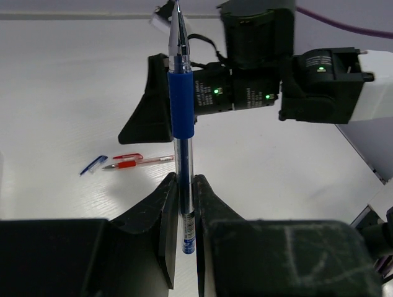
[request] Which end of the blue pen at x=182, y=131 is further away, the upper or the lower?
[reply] Lower.
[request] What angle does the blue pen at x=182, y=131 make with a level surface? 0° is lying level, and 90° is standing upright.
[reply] 56°.
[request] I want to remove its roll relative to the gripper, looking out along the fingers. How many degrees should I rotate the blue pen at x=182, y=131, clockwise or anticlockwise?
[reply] 0°.
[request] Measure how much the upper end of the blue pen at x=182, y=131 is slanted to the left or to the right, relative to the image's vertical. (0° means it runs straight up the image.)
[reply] Left by 2°.
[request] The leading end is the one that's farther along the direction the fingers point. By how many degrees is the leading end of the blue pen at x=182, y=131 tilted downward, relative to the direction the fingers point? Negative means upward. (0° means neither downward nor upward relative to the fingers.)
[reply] -72
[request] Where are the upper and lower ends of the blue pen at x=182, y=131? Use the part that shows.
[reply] x=177, y=0 and x=188, y=253
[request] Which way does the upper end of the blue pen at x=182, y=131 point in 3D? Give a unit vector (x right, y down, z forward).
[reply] x=-0.01, y=-0.85, z=-0.53
